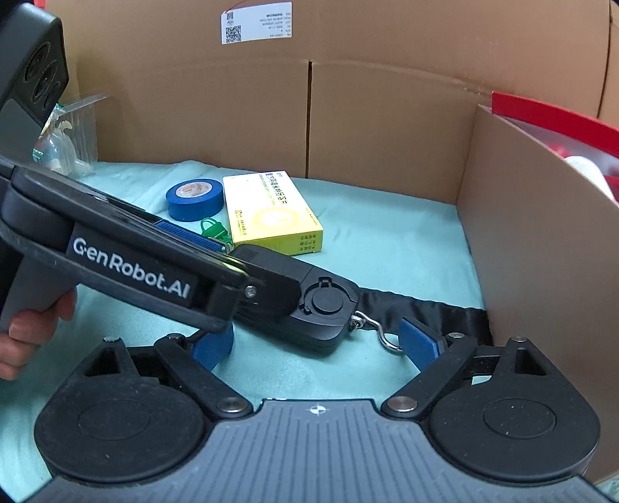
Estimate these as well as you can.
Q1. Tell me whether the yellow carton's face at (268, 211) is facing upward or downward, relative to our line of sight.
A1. Up

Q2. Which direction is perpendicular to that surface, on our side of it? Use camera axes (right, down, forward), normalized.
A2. x=0.05, y=-0.79, z=-0.61

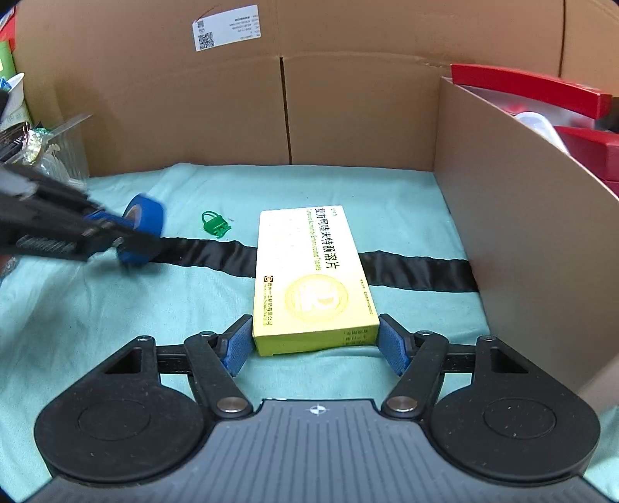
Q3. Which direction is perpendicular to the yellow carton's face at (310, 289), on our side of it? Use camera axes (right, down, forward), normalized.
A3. x=-0.05, y=-0.76, z=-0.65

